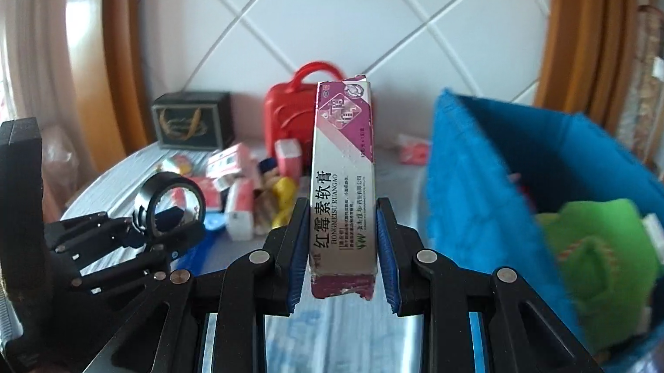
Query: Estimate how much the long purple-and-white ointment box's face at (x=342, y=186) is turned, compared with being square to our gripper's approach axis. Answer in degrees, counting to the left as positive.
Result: 4
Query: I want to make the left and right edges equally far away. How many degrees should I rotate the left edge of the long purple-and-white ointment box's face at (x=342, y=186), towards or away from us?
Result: turn it 3 degrees towards us
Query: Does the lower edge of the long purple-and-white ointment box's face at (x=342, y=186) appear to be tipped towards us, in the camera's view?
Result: yes
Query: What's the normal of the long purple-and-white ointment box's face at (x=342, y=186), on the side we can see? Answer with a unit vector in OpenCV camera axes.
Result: [-0.08, -0.30, -0.95]
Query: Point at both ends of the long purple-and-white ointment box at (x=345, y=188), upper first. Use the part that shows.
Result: (x=348, y=75) and (x=341, y=299)
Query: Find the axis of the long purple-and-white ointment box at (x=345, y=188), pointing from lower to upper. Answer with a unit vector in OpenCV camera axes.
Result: [0.05, -0.95, 0.29]
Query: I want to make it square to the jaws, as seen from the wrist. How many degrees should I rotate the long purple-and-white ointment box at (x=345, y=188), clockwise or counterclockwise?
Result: turn it 3 degrees CCW
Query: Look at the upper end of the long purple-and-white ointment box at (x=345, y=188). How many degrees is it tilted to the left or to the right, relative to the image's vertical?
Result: 2 degrees right
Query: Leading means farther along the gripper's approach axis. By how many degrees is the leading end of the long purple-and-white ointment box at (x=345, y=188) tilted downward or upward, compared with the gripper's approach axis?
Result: 47 degrees up
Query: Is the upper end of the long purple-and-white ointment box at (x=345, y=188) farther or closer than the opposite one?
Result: farther
